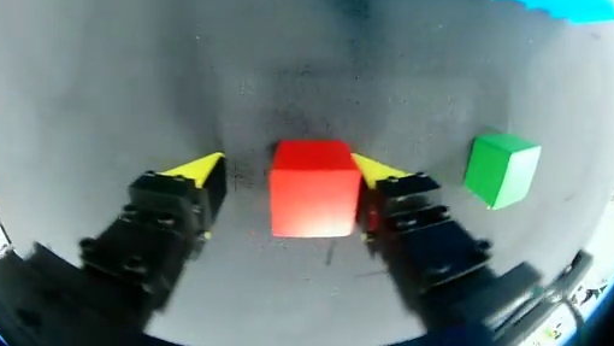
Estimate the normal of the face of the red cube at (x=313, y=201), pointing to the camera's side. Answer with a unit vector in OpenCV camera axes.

[0.03, 0.42, -0.91]

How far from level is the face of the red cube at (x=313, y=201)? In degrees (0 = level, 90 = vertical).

1°.

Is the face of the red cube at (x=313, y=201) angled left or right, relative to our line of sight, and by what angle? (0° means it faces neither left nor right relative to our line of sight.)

4° right.

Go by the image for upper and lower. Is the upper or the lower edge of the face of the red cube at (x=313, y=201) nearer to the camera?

The upper edge.

